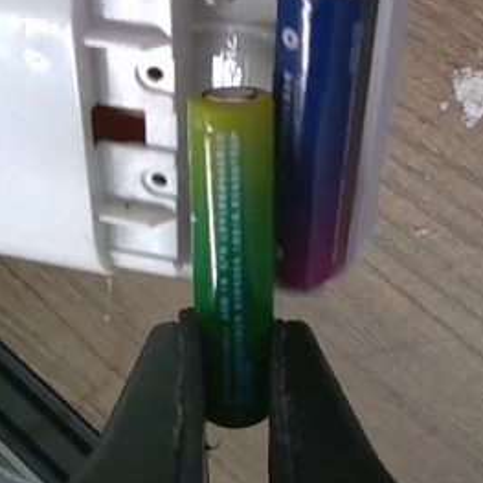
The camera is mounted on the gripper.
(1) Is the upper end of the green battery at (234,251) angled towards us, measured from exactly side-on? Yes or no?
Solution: yes
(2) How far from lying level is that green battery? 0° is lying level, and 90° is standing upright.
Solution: 5°
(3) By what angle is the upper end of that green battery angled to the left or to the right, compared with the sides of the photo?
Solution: to the left by 2°
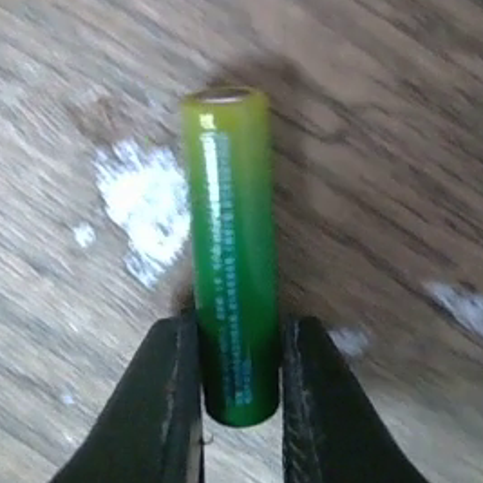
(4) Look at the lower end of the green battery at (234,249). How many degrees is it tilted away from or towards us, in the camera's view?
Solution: away from us by 27°
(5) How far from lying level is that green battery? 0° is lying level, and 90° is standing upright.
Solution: 1°
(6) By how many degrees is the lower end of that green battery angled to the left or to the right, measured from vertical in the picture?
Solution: to the right by 3°
